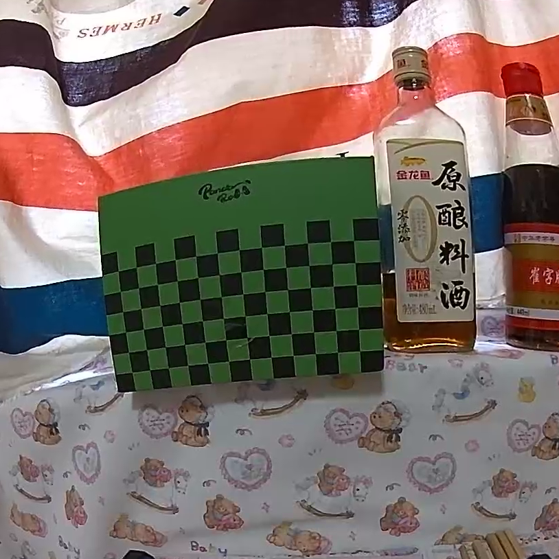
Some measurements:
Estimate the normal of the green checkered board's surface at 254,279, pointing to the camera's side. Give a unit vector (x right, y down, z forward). [-0.10, 0.01, -0.99]
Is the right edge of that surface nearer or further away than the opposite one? Nearer.
